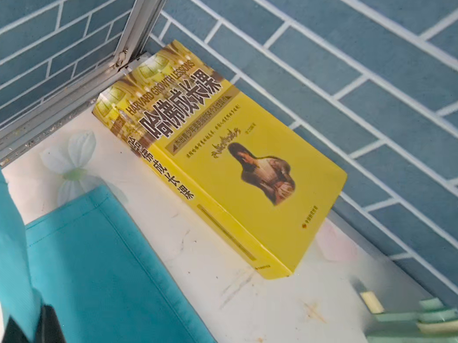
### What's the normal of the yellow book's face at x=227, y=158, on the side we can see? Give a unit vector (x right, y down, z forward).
(0.57, -0.41, -0.71)

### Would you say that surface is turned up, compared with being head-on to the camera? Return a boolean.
True

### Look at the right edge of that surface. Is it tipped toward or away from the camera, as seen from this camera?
Away from the camera.

